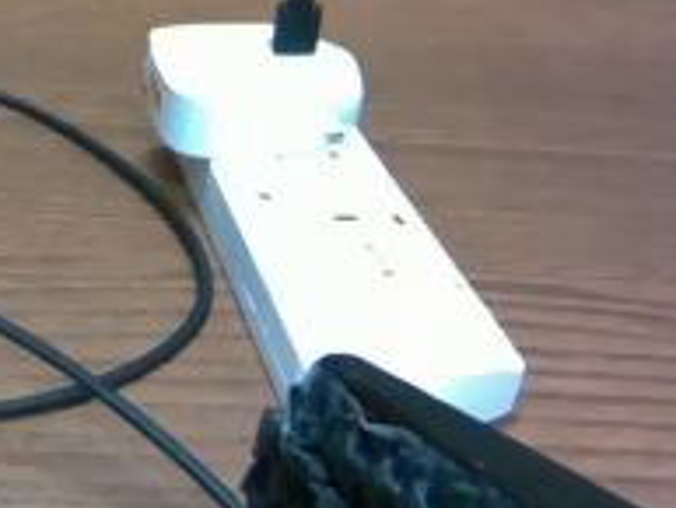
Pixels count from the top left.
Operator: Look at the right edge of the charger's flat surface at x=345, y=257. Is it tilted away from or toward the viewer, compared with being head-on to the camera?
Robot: away from the viewer
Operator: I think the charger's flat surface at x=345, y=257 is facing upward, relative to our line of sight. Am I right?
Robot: yes
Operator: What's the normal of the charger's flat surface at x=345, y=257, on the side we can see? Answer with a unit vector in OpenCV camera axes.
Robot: x=0.19, y=-0.78, z=-0.60
